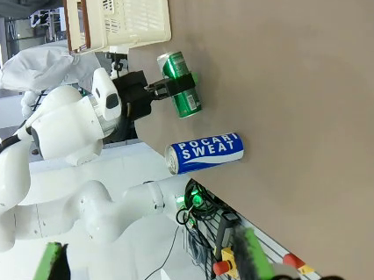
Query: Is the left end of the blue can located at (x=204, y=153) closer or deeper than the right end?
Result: Closer.
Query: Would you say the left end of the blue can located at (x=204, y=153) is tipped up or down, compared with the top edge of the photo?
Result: Down.
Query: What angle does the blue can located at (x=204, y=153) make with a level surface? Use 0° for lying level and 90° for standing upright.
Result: 87°.
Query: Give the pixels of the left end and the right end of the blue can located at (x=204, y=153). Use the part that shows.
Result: (x=166, y=161) and (x=243, y=146)
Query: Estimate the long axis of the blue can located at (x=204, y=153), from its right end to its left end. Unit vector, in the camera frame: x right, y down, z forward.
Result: x=-0.92, y=0.16, z=-0.36
